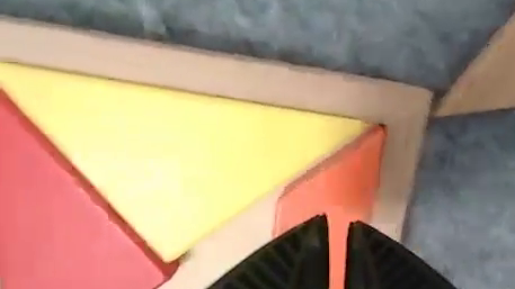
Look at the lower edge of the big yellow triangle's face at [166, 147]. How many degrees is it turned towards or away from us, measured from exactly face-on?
19° away from us
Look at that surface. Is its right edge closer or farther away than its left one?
Closer
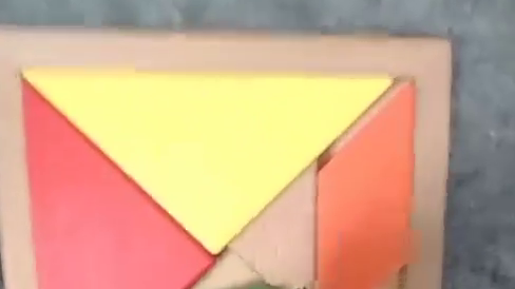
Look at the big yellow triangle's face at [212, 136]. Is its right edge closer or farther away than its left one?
Closer
